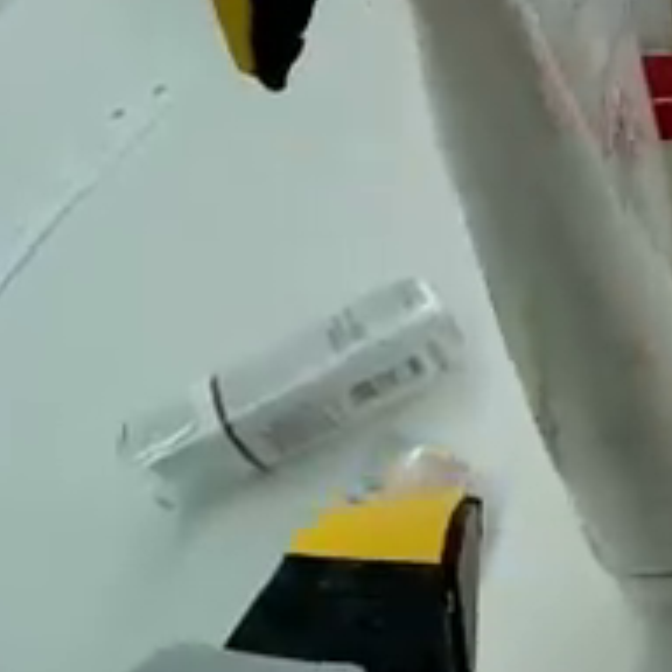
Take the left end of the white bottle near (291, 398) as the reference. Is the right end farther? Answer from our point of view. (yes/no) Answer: no
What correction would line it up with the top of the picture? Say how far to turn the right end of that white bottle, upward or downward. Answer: turn it 27° downward
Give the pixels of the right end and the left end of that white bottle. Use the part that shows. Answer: (452, 316) and (132, 477)
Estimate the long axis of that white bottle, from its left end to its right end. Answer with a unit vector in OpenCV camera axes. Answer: x=0.88, y=-0.46, z=-0.11
